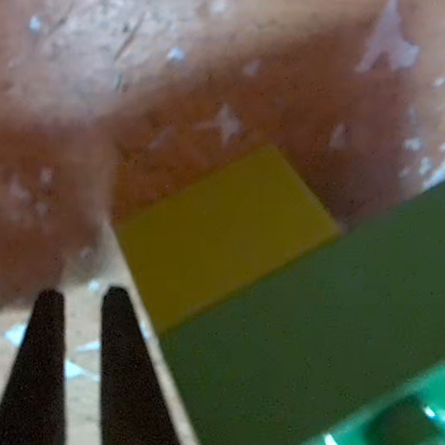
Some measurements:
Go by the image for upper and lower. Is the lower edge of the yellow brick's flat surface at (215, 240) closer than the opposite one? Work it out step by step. Normal (right, down, forward): (-0.03, -0.40, -0.92)
Result: yes
